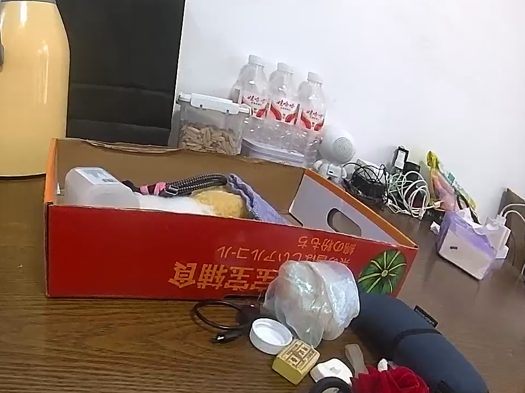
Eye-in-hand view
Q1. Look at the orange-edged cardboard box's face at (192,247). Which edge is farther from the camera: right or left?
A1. The right edge

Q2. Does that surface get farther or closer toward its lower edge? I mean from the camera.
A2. Farther

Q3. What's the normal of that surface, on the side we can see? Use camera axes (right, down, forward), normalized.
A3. x=0.40, y=0.40, z=-0.83

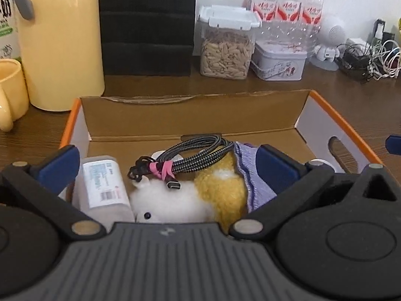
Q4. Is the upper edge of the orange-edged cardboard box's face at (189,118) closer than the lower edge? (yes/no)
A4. Yes

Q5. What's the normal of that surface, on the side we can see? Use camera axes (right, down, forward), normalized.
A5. x=0.21, y=0.66, z=-0.72

